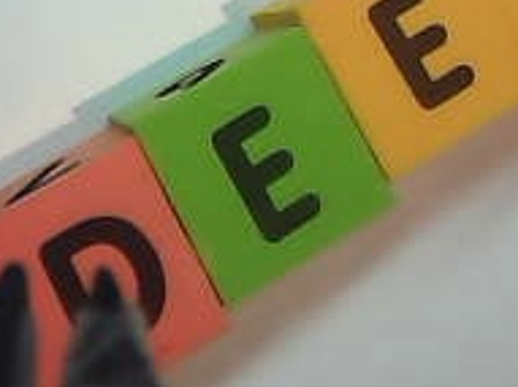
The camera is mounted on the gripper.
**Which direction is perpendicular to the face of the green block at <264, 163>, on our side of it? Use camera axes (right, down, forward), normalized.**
x=0.25, y=0.09, z=-0.96

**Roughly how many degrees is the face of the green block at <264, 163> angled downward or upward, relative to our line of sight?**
4° downward

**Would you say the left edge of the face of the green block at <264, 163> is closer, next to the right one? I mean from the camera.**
yep

